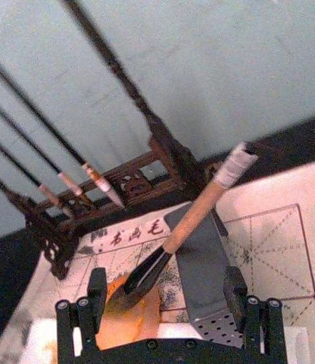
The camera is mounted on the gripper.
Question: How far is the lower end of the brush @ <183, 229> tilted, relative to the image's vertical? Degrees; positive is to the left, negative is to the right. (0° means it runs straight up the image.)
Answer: 39

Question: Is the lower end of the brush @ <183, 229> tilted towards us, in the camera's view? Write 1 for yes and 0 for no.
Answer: 0

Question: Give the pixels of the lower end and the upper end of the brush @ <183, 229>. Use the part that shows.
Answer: <111, 317> and <252, 144>

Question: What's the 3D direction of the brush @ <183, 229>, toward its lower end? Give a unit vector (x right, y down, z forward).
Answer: (-0.48, 0.72, 0.50)

